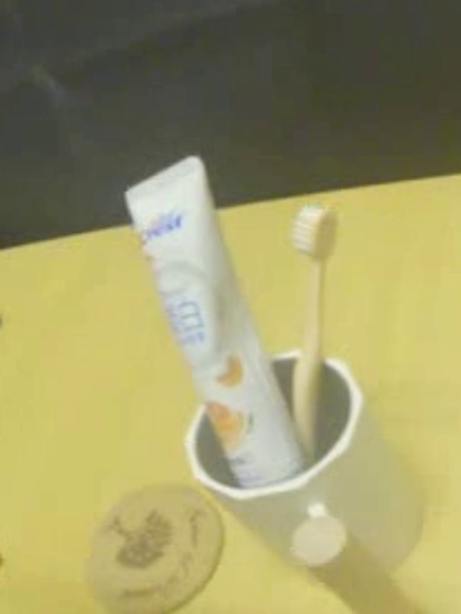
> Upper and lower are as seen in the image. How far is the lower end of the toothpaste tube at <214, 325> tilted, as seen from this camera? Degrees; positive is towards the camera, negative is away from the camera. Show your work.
Ends: lower <279, 481>; upper <160, 165>
Axis, upper to lower (right, down, forward): [0.32, 0.95, -0.01]
Result: -1
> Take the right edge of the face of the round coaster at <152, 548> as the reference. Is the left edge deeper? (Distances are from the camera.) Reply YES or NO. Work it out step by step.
Normal (right, down, forward): [-0.44, -0.70, -0.56]
Result: YES
